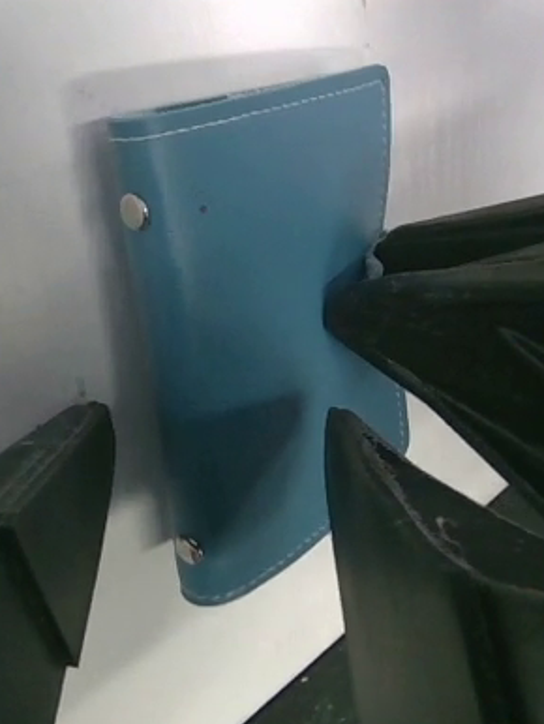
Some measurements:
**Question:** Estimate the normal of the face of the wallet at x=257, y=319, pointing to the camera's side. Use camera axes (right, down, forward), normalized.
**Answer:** x=0.71, y=0.24, z=-0.66

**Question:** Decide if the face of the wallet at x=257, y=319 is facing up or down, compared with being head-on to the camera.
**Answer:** down

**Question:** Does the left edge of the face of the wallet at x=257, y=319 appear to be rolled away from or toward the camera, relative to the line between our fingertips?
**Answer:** toward

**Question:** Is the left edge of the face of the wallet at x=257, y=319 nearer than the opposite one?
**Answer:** yes

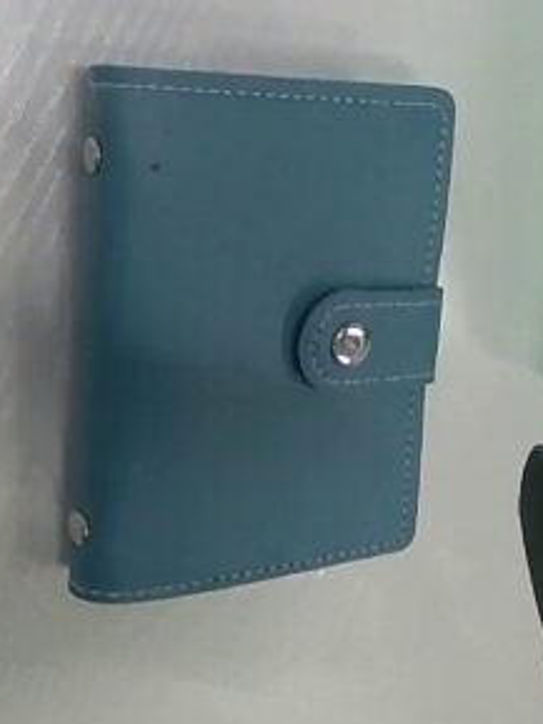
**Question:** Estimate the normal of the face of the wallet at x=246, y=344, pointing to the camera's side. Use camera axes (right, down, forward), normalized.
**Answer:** x=0.47, y=0.25, z=-0.85

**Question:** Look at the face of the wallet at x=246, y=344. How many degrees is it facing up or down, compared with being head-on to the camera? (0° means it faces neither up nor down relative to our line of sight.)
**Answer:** down by 15 deg

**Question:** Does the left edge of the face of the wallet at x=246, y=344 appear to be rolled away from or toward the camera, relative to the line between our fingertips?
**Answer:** toward

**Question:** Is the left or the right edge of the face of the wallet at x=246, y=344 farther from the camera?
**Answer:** right

